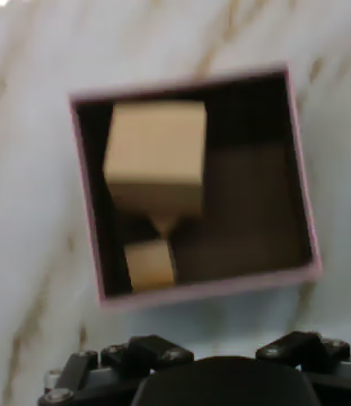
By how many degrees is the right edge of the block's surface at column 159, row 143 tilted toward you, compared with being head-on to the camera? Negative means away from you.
8
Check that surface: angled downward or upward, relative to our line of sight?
Up.
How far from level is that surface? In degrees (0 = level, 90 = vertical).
20°.
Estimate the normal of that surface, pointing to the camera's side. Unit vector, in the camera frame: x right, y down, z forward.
[-0.09, -0.36, -0.93]
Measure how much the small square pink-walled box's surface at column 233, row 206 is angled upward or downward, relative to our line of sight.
0°.
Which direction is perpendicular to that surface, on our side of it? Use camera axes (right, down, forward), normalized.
[-0.08, -0.01, -1.00]
